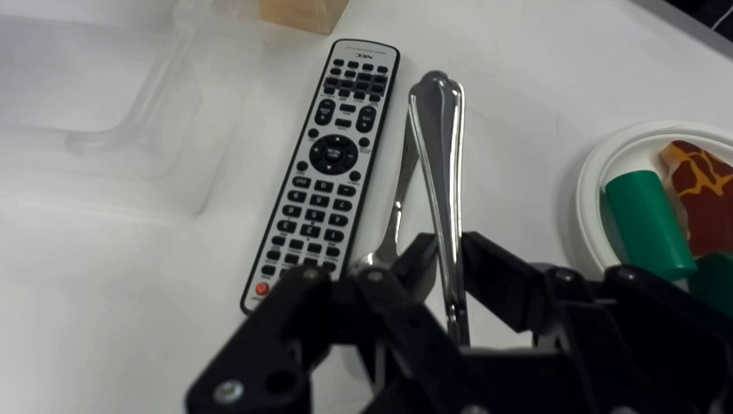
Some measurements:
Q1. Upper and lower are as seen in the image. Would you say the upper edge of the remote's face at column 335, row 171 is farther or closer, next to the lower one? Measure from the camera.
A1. Farther

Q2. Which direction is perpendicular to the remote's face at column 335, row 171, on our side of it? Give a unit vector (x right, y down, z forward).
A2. (0.01, -0.44, -0.90)

